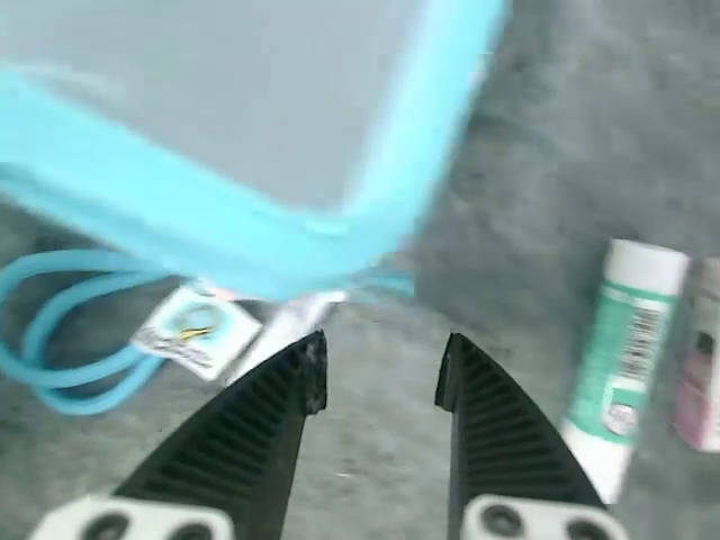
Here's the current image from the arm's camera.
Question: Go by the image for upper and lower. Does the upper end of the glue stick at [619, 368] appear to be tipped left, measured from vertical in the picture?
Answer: no

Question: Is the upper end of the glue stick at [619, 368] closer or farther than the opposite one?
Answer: closer

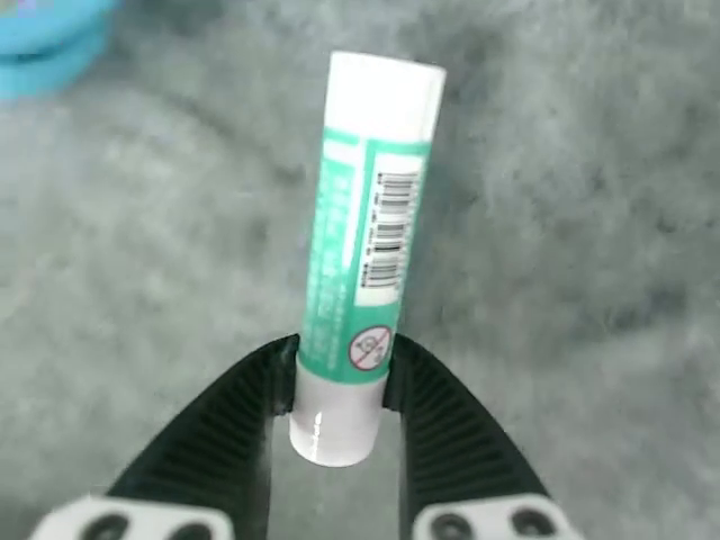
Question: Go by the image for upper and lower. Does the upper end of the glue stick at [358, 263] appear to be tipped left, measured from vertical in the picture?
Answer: no

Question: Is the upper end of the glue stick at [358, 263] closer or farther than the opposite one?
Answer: closer

